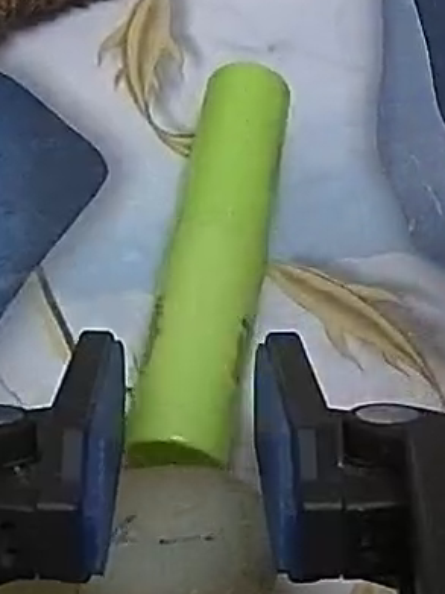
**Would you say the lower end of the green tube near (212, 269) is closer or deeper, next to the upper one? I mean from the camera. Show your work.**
Ends: lower (174, 474); upper (248, 62)
Axis, upper to lower (right, down, forward): [-0.13, 0.79, -0.60]
Result: Closer.

